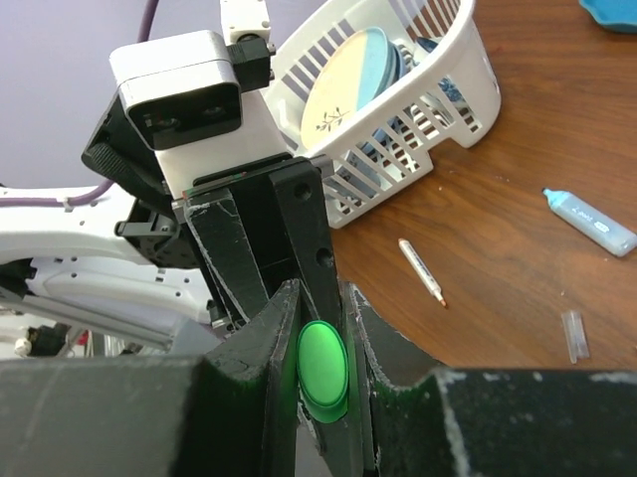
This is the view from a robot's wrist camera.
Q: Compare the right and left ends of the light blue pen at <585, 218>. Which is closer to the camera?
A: Right.
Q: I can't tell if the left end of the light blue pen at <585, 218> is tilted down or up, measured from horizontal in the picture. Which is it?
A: Up.
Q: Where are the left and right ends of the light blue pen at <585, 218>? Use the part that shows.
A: <542, 190> and <633, 249>
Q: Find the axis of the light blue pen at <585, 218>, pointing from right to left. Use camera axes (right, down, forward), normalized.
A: [-0.34, -0.57, 0.75]
